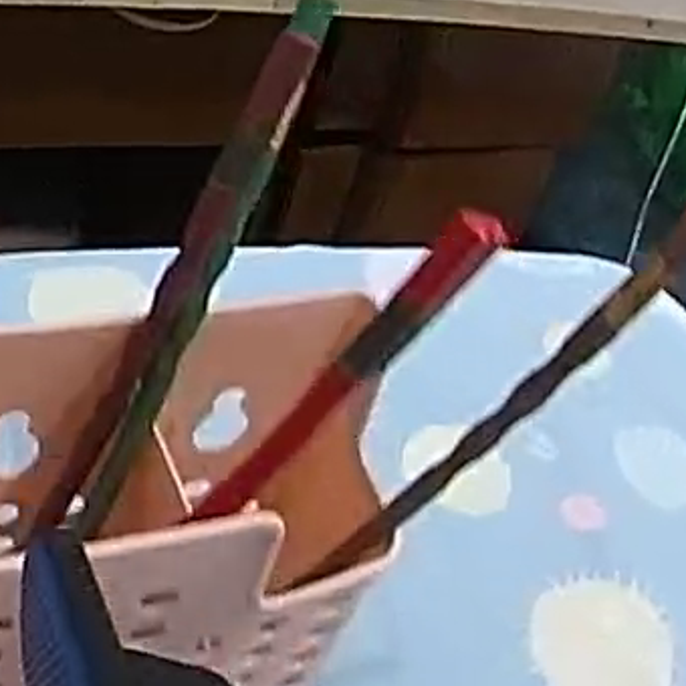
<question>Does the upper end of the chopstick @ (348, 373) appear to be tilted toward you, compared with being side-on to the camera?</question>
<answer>Yep.</answer>
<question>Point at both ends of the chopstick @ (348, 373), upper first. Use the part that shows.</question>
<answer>(492, 216) and (198, 525)</answer>
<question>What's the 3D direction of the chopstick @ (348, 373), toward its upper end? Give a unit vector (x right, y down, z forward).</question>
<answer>(0.62, -0.66, -0.42)</answer>
